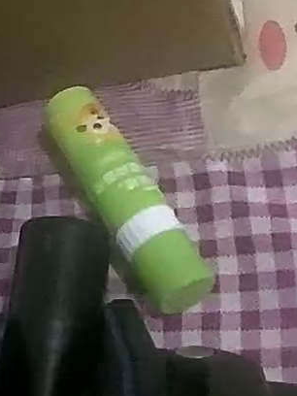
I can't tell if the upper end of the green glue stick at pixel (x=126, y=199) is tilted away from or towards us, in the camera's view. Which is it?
Away from us.
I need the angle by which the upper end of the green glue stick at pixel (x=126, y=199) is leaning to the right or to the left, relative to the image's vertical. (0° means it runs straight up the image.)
To the left by 32°.
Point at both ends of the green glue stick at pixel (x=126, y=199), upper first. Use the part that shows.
(x=59, y=92) and (x=191, y=306)
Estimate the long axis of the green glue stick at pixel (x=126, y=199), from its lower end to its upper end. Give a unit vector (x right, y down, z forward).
(-0.47, -0.73, 0.50)
